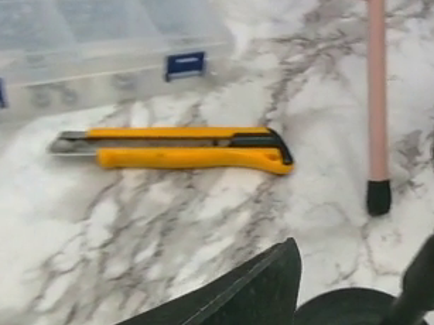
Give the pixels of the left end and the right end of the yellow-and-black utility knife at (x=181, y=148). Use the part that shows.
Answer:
(x=48, y=145) and (x=293, y=151)
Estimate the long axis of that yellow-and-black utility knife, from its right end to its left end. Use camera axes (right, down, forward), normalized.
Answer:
[-0.99, 0.00, -0.11]
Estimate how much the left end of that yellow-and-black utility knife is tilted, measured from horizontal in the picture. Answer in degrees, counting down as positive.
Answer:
-1
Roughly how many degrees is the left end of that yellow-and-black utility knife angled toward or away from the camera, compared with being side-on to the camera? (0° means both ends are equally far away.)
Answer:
toward by 3 degrees
